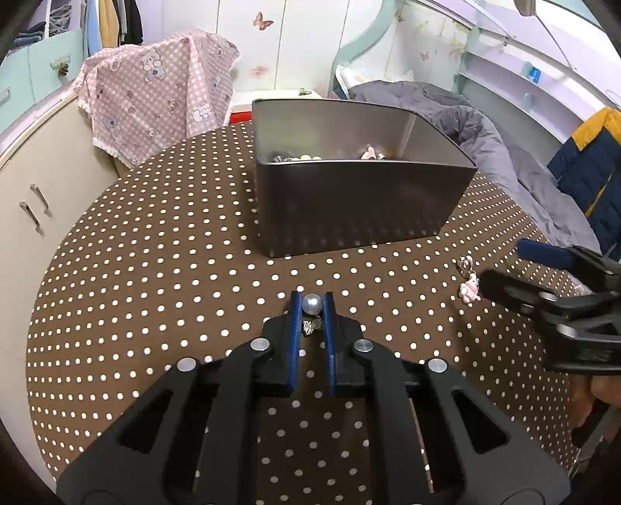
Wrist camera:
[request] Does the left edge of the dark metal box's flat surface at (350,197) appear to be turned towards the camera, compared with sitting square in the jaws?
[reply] yes
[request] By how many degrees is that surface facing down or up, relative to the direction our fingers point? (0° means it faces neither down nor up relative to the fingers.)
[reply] 36 degrees down
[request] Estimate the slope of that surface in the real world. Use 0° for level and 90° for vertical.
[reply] 90 degrees
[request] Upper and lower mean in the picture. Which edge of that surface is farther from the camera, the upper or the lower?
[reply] the lower edge
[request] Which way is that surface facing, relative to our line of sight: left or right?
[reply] right
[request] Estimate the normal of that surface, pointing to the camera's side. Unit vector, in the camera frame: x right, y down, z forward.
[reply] x=0.23, y=0.79, z=-0.56
